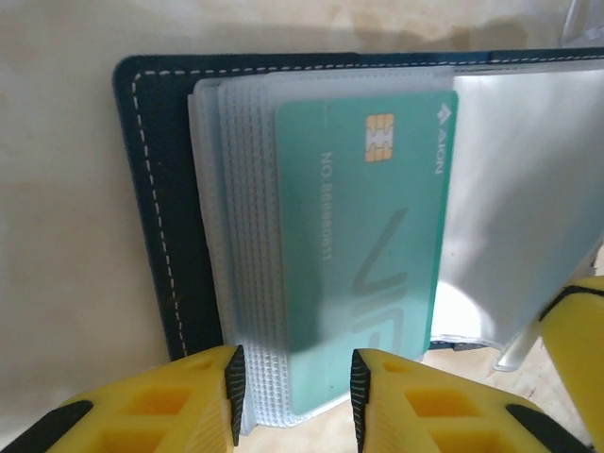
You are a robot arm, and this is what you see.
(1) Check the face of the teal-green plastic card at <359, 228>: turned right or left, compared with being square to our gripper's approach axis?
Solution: right
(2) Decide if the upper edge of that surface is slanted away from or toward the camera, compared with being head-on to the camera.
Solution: toward
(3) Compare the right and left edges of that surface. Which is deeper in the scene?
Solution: right
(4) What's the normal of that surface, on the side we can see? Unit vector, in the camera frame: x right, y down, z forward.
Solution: (0.51, 0.30, -0.80)
